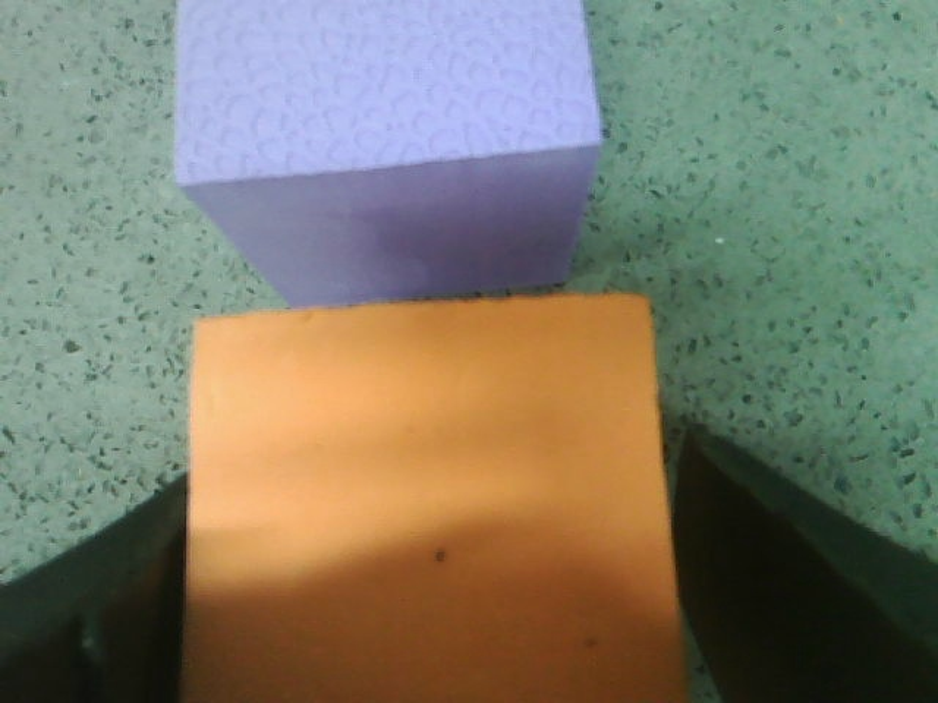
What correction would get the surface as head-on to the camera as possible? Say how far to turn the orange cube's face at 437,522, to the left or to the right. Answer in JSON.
{"turn": "right", "degrees": 3}
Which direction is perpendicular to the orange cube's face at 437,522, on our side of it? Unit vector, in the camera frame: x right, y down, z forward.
[-0.02, -0.22, -0.97]
